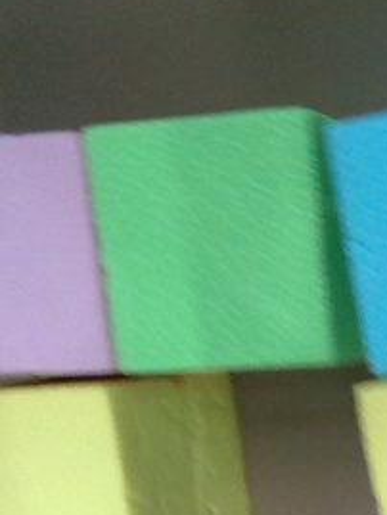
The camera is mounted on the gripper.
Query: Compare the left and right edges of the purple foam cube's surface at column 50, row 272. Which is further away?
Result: the left edge
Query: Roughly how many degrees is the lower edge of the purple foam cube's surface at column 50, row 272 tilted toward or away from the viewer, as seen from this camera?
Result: 0 degrees
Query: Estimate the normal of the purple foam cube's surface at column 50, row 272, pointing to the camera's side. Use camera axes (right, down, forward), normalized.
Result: x=-0.58, y=-0.03, z=-0.82
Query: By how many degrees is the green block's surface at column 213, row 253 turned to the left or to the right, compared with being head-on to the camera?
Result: to the left by 35 degrees
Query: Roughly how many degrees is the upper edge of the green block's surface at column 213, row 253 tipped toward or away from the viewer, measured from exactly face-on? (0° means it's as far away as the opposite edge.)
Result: away from the viewer by 2 degrees
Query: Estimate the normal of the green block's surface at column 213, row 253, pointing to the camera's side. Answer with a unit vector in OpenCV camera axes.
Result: x=-0.59, y=-0.02, z=-0.81
